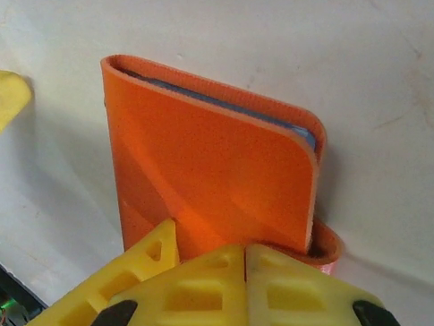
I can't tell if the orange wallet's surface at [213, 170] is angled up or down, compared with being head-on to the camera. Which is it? Down.
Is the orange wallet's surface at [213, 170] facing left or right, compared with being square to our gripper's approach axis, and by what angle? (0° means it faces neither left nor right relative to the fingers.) Left by 30°.
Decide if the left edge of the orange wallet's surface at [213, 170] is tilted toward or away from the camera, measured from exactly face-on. Away.
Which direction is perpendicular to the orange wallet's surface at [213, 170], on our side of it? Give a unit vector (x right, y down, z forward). x=-0.55, y=0.43, z=-0.71
